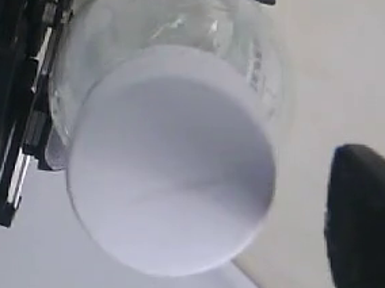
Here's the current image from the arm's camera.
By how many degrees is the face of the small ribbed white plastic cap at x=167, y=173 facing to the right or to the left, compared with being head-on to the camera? 5 degrees left
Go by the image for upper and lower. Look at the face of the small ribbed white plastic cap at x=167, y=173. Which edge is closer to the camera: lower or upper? upper
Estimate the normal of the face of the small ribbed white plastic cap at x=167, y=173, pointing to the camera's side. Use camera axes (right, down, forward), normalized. (-0.05, 0.13, -0.99)
